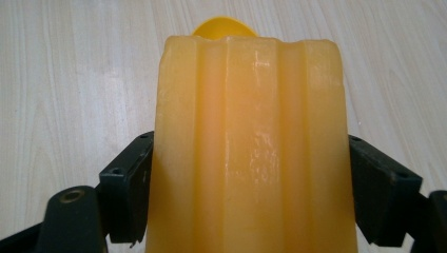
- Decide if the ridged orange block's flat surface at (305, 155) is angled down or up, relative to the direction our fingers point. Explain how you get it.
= Normal (right, down, forward): (0.00, -0.14, -0.99)
Fingers: (-0.01, -0.31, 0.95)
Result: Up.
